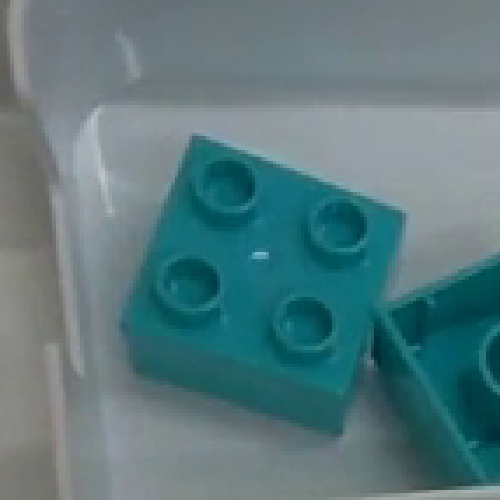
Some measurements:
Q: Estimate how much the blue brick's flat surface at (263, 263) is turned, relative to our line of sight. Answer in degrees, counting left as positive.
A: 1
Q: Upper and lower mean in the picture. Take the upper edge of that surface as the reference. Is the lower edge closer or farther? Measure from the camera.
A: closer
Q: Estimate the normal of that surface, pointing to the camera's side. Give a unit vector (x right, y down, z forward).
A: [-0.03, -0.40, -0.91]
